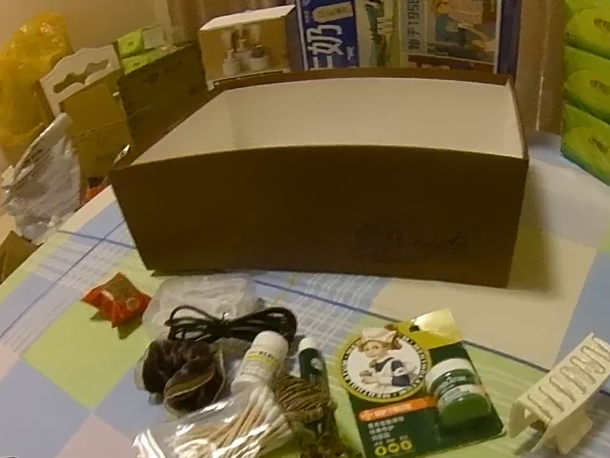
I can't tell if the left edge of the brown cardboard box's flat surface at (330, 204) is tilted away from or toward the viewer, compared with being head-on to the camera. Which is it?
away
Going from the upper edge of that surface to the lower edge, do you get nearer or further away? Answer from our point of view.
further away
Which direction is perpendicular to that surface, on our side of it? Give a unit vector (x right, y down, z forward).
[-0.28, 0.55, -0.78]
